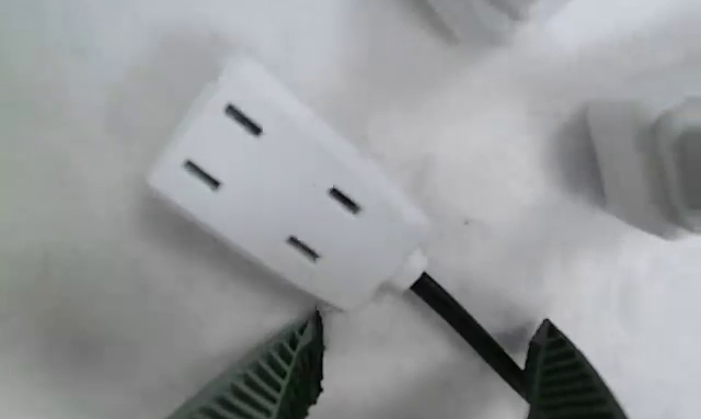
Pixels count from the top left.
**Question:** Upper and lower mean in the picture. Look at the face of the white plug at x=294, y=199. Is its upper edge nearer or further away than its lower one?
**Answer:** Nearer

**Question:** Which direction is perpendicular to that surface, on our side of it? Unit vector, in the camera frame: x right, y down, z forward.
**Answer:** (0.07, 0.37, -0.93)

